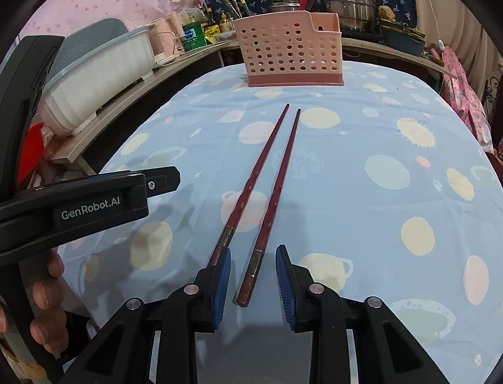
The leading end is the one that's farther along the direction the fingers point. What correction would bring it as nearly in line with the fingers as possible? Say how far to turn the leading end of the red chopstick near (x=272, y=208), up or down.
turn it down by 42°
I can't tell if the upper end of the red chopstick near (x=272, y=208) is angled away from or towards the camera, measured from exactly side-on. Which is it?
away
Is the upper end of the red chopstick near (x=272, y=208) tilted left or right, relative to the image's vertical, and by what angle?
right by 16°
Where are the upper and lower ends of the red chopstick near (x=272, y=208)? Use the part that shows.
(x=299, y=109) and (x=241, y=306)
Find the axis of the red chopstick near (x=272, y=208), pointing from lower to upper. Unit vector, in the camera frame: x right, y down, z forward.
(0.30, -0.77, 0.57)
